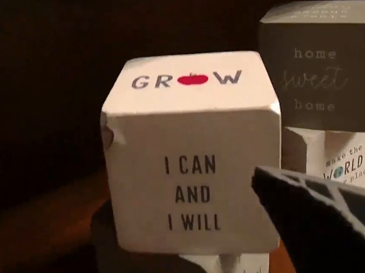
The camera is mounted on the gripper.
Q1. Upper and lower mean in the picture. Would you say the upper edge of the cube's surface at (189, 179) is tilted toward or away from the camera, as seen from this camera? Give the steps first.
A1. Normal (right, down, forward): (-0.01, 0.48, -0.88)
Result: toward

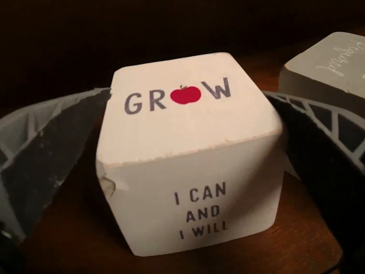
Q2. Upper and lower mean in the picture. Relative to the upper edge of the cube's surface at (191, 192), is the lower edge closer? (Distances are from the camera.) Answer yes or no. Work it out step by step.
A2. Normal (right, down, forward): (0.18, 0.67, -0.73)
Result: no

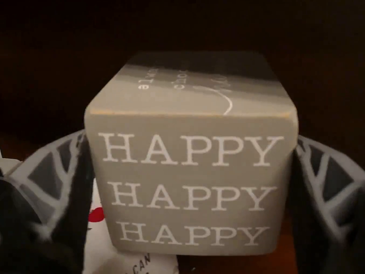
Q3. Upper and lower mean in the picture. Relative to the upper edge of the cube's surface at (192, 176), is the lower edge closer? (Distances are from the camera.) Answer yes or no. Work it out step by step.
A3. Normal (right, down, forward): (-0.05, 0.54, -0.84)
Result: no

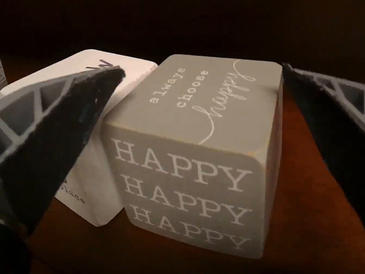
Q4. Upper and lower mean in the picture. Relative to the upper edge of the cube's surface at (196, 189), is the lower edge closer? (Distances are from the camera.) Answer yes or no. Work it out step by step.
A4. Normal (right, down, forward): (-0.36, 0.68, -0.64)
Result: no

